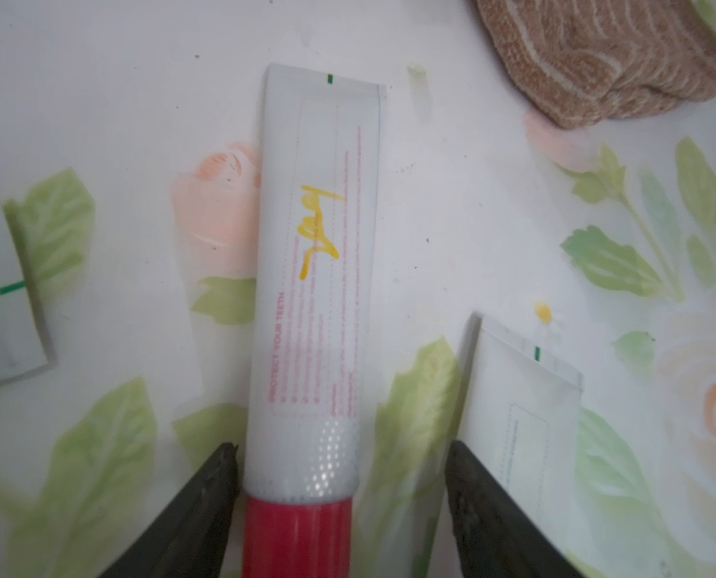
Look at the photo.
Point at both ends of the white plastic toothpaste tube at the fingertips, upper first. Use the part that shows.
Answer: (328, 73) and (295, 577)
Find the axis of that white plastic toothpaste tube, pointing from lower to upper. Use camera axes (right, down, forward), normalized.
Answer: (0.03, -0.96, 0.27)
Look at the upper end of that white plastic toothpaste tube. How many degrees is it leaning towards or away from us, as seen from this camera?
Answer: 18 deg away
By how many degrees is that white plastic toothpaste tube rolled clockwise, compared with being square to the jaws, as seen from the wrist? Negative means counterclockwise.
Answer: 3
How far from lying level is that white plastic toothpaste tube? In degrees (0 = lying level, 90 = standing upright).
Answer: 2 deg
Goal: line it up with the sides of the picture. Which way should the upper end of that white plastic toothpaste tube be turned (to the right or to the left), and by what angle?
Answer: turn it 4 deg left
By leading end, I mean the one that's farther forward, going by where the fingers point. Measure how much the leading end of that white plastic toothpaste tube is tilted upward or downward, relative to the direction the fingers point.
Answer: 47 deg up
